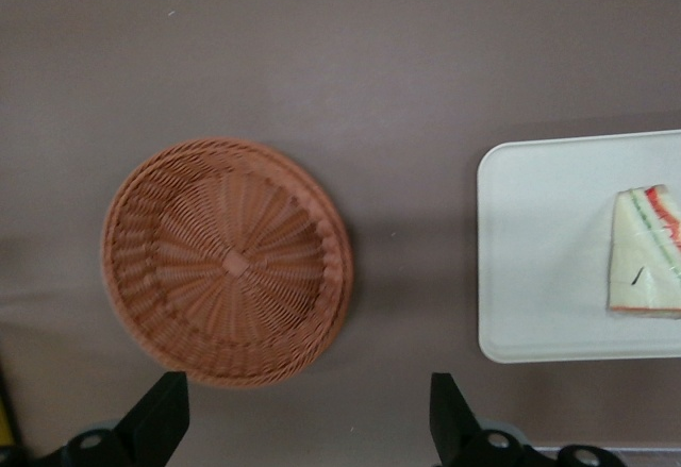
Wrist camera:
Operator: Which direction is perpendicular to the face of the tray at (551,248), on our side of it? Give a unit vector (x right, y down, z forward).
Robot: (-0.09, 0.19, -0.98)
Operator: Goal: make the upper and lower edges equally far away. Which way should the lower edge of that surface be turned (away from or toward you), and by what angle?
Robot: Turn it toward me by 14°
